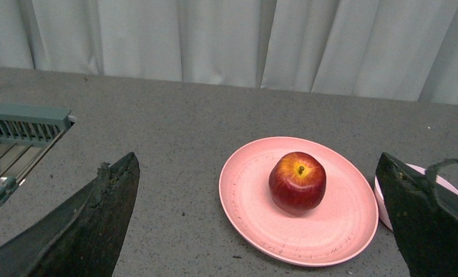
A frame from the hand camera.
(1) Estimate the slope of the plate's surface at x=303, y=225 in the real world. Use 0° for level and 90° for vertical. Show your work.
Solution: Normal (right, down, forward): [0.05, -0.74, -0.67]
Up: [0.05, -0.77, -0.64]
Result: 3°
